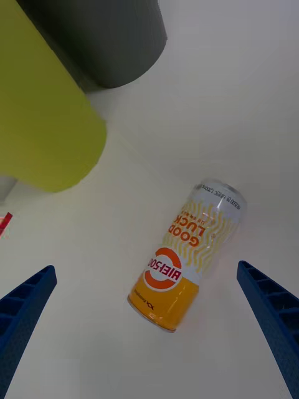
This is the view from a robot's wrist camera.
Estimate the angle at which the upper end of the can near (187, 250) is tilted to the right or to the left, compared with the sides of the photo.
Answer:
right by 28 degrees
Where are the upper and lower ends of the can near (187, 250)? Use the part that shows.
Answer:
(223, 182) and (150, 321)
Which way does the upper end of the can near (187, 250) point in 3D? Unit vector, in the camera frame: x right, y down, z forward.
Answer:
x=0.49, y=-0.86, z=0.14
